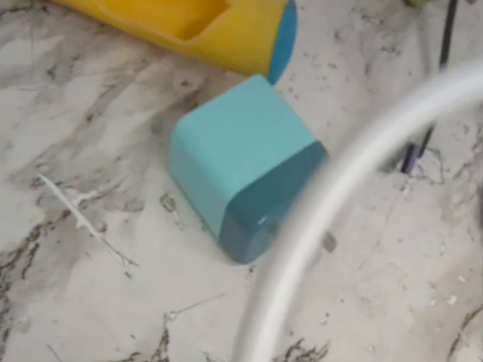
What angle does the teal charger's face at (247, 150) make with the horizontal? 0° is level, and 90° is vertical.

4°

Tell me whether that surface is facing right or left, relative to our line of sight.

right

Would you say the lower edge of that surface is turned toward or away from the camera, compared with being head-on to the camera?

toward

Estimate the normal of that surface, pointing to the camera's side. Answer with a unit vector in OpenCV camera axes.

x=0.13, y=-0.57, z=-0.81

